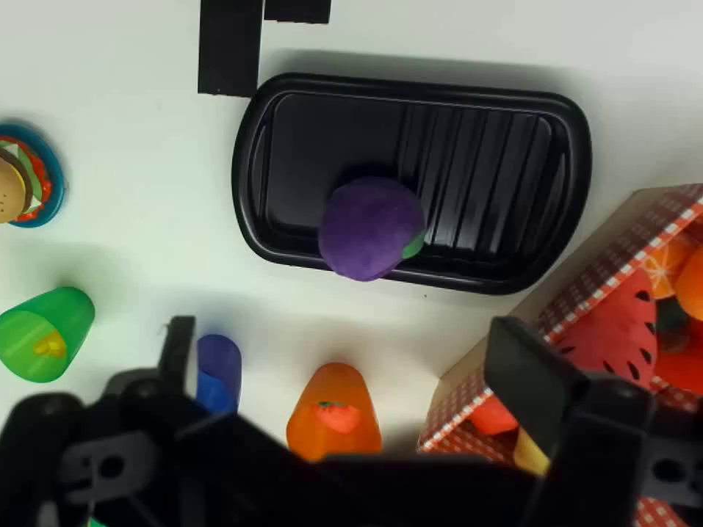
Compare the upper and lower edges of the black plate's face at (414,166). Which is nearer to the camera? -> Upper.
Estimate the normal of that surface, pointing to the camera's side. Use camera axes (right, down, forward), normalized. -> x=-0.05, y=0.38, z=-0.92
